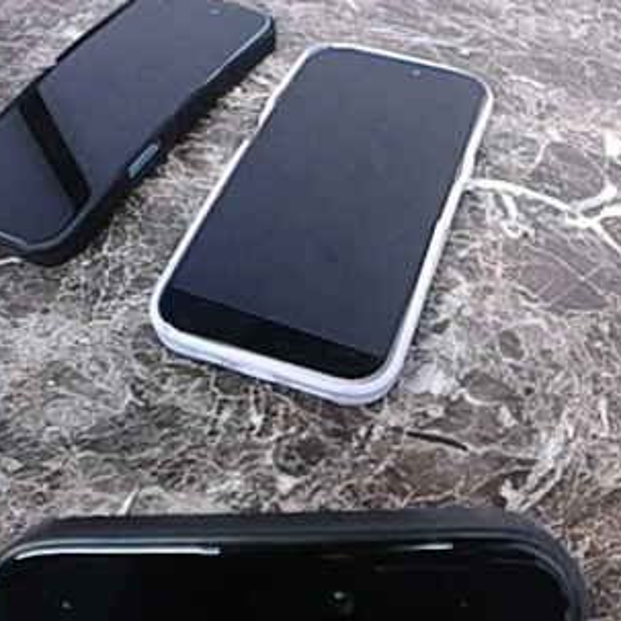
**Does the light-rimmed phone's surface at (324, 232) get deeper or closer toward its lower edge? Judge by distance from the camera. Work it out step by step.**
Normal (right, down, forward): (-0.04, -0.58, -0.82)
Result: closer

